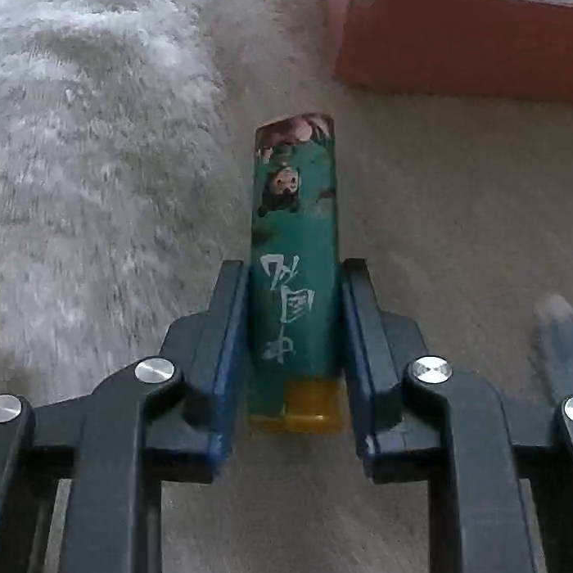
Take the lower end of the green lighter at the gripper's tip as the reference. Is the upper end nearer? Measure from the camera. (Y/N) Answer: N
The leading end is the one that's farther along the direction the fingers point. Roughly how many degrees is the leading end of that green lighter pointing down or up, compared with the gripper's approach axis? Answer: up by 47 degrees
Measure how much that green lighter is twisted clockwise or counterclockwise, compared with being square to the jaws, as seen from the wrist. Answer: clockwise by 1 degree
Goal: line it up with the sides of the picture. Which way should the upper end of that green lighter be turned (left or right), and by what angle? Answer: 0 degrees
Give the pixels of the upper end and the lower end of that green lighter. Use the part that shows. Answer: (297, 112) and (295, 433)
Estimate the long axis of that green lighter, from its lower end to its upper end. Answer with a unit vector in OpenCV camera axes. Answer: x=0.01, y=-0.98, z=0.21
